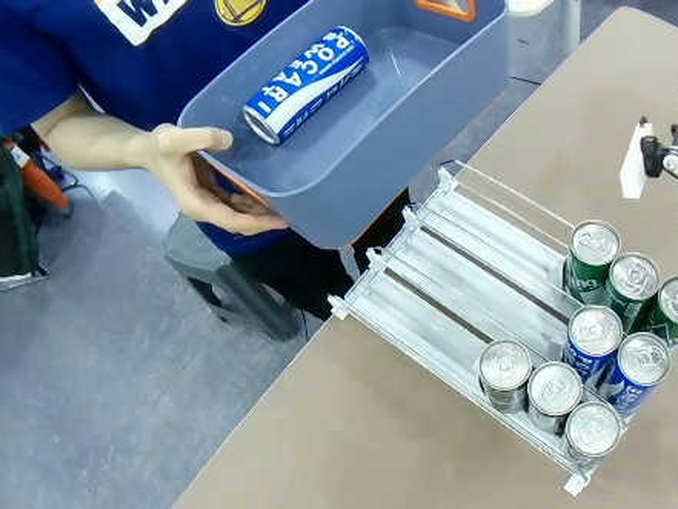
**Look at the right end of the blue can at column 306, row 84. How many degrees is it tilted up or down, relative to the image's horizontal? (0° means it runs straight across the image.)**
up by 39 deg

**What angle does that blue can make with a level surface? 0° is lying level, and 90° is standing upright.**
3 deg

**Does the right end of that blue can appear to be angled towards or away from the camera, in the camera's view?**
away

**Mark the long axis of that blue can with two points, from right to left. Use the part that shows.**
column 362, row 40 and column 253, row 130

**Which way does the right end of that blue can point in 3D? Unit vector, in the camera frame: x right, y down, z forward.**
[0.69, -0.70, 0.19]

